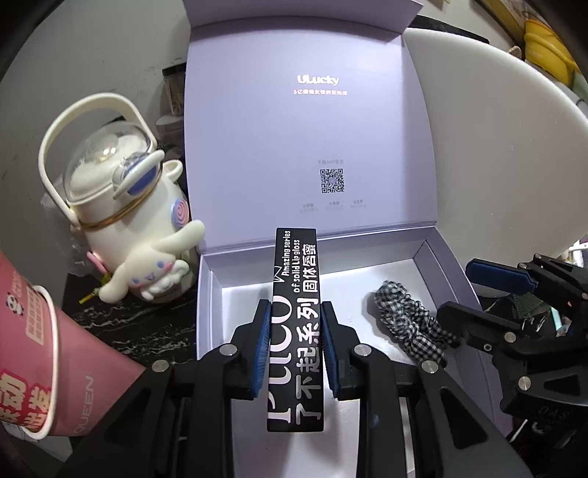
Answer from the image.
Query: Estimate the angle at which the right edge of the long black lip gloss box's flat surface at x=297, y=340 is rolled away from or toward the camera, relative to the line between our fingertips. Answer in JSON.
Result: {"direction": "away", "degrees": 1}
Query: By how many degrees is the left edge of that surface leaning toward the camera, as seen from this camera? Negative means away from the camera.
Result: 3
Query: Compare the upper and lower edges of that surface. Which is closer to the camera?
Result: The lower edge.
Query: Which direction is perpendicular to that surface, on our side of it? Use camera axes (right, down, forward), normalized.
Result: [0.04, -0.64, -0.77]
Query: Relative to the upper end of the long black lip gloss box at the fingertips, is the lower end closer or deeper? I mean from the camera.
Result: Closer.
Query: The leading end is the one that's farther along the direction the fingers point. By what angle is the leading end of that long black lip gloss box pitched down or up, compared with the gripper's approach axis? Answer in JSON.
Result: {"direction": "up", "degrees": 38}
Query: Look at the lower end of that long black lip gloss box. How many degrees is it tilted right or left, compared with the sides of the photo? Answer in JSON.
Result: {"direction": "right", "degrees": 1}
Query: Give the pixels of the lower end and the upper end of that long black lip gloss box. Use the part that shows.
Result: x=298, y=432 and x=294, y=228
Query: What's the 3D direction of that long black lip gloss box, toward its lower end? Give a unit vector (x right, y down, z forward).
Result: [0.02, 0.77, -0.64]
